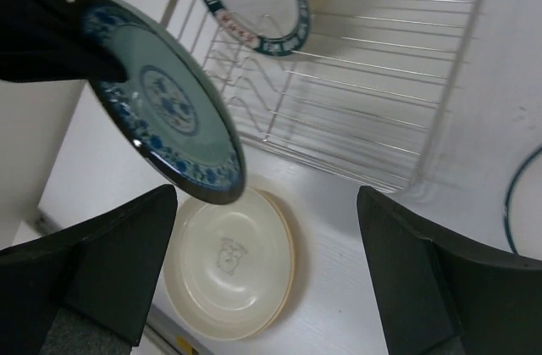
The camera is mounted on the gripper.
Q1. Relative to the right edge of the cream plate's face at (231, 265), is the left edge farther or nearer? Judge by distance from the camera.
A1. Farther.

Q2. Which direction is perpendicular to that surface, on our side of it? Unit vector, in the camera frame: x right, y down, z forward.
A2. x=-0.42, y=-0.18, z=-0.89

